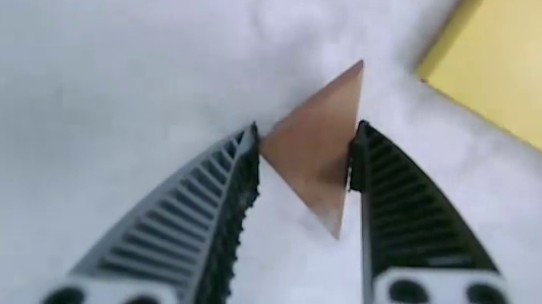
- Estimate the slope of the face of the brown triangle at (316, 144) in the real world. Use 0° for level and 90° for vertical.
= 4°
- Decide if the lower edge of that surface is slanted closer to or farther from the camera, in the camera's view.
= farther from the camera
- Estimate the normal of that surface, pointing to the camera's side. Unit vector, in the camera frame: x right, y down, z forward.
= x=0.00, y=0.43, z=-0.90
